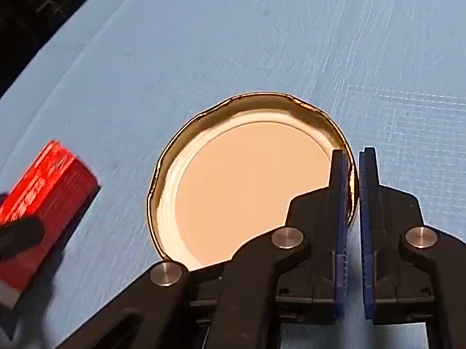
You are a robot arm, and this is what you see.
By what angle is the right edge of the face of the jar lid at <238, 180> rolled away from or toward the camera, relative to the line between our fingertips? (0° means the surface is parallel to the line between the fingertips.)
toward the camera by 6 deg
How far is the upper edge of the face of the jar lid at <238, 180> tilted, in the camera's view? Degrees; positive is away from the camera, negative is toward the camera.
24
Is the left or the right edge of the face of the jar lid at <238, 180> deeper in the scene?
the left edge
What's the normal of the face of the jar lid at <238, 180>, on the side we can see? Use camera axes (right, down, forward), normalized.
x=-0.36, y=-0.40, z=-0.85
